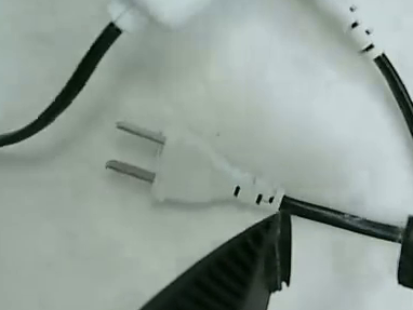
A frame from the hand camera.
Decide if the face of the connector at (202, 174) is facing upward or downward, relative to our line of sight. Downward
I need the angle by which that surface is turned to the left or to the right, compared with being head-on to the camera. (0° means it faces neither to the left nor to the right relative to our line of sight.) To the left by 17 degrees
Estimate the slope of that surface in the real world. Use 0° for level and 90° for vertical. 1 degree
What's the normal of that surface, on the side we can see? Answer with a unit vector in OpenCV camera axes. (-0.28, 0.16, -0.94)
